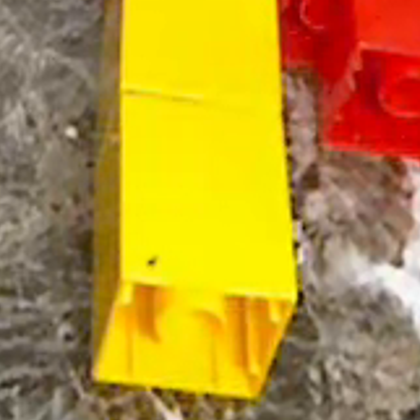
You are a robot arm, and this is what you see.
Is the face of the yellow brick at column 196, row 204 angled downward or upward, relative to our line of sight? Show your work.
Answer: Normal (right, down, forward): (0.21, -0.59, -0.78)
Result: Up.
